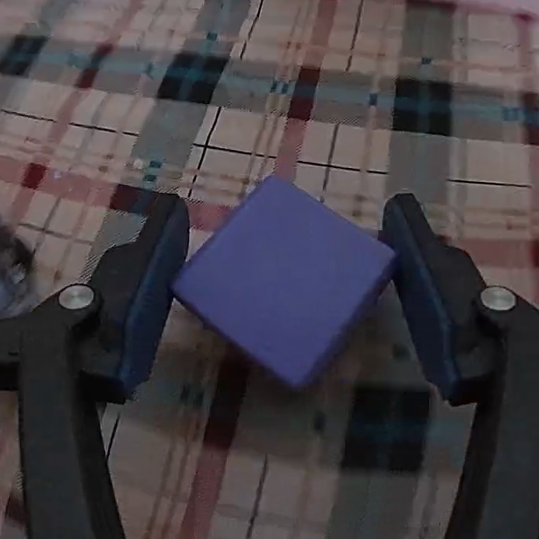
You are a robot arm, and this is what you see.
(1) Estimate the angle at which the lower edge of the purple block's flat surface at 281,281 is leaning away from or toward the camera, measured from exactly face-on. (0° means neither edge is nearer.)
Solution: 10° toward the camera
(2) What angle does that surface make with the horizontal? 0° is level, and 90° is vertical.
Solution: 8°
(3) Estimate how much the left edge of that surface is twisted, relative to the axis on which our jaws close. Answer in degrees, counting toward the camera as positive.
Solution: 2
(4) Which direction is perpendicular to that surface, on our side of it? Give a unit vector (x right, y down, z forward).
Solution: x=0.01, y=-0.20, z=-0.98
